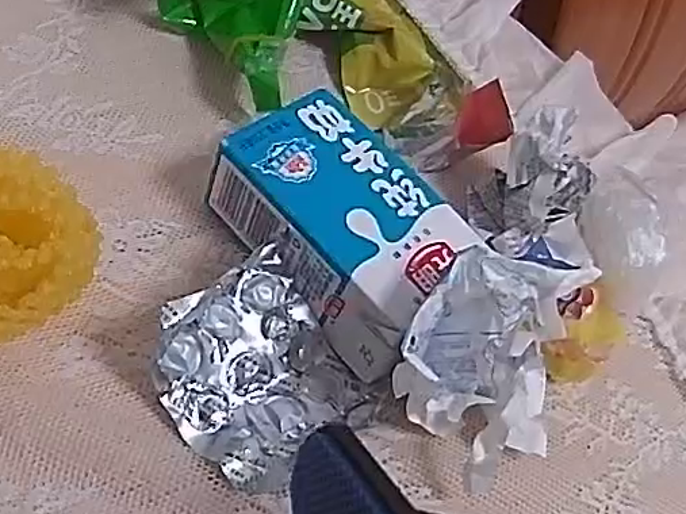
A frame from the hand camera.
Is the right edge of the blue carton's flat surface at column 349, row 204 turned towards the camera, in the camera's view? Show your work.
Normal (right, down, forward): [0.30, -0.56, -0.77]
Result: No
